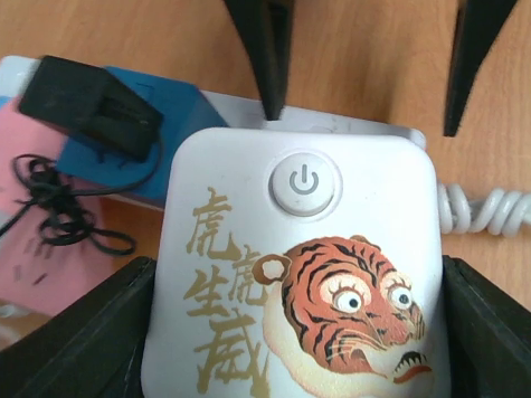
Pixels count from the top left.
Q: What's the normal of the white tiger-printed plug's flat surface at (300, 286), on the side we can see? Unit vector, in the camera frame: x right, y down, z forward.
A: (-0.05, -0.19, -0.98)
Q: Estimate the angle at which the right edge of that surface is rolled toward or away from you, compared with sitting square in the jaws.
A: 1 deg away.
